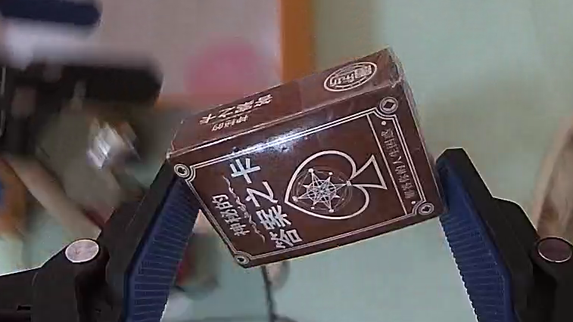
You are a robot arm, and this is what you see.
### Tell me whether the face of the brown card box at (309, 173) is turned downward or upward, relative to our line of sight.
Down

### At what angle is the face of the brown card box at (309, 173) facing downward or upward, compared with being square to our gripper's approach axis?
4 deg down

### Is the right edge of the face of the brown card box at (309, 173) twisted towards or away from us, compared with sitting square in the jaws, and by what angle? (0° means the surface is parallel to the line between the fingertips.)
2 deg towards

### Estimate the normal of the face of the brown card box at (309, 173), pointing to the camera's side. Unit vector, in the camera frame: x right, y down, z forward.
x=-0.09, y=0.56, z=-0.82

